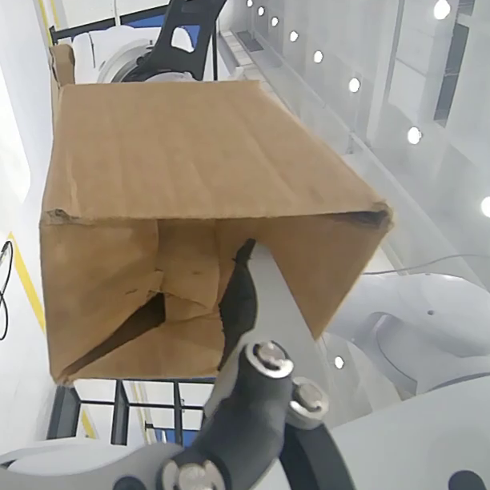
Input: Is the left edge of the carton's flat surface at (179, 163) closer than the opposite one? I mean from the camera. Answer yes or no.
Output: Yes.
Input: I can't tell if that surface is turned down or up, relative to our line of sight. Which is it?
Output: Up.
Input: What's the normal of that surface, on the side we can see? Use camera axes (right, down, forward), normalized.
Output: [0.26, -0.72, -0.64]
